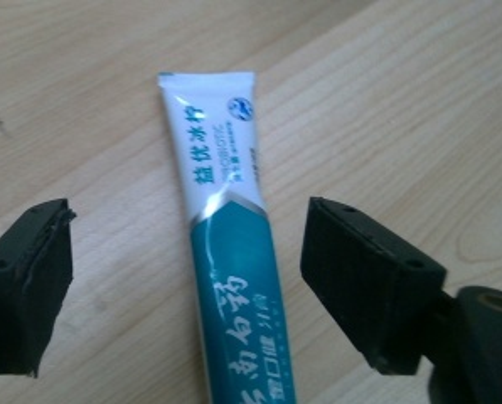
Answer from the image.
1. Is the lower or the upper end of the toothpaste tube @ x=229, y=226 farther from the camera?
Upper.
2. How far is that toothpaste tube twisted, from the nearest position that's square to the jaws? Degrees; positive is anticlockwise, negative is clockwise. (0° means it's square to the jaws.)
7
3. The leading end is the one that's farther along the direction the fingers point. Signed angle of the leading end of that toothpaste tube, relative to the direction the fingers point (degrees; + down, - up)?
-54
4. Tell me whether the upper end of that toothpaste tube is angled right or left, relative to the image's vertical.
Left.
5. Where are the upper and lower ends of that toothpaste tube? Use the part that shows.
x=199, y=64 and x=260, y=403
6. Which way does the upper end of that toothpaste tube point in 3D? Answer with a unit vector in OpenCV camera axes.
(-0.19, -0.94, 0.28)
